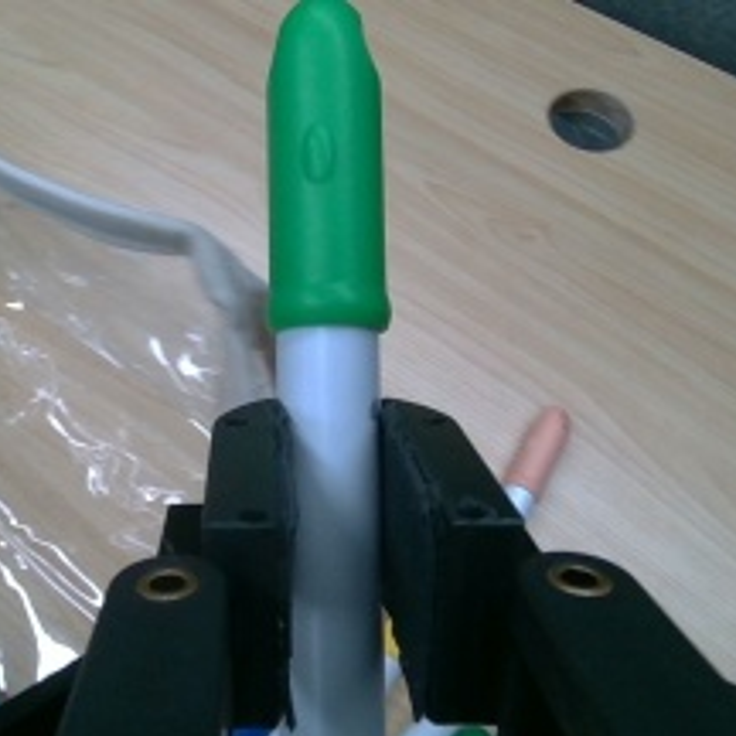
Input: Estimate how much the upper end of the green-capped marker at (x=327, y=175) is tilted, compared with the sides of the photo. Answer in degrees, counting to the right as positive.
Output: -3
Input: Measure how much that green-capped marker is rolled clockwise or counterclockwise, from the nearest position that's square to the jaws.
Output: Counterclockwise by 3 degrees.
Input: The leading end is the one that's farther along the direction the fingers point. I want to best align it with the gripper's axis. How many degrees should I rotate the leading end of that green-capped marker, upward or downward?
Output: Turn it downward by 67 degrees.
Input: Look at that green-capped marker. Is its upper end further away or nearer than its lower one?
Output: Further away.
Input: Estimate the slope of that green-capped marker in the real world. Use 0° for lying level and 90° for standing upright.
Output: 20 degrees.
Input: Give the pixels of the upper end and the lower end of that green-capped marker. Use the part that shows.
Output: (x=319, y=0) and (x=335, y=330)
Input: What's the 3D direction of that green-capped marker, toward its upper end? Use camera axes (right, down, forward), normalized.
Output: x=-0.05, y=-0.99, z=0.13
